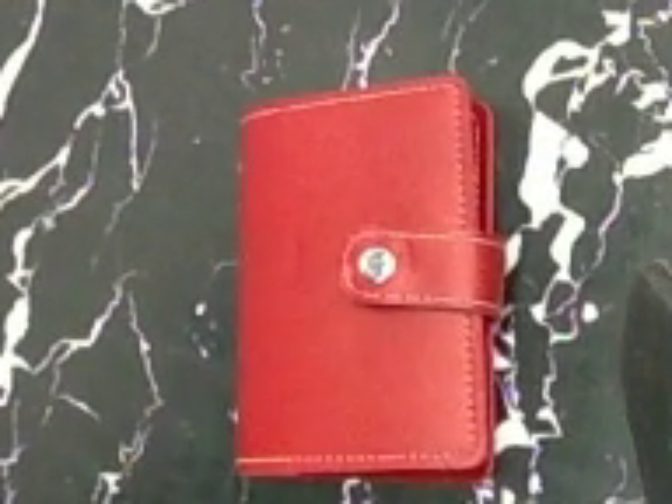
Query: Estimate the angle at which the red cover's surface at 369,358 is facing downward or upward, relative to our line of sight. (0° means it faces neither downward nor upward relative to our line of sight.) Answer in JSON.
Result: {"direction": "up", "degrees": 5}
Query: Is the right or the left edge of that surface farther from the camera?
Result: Left.
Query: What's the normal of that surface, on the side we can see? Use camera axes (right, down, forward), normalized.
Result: [-0.44, -0.14, -0.89]
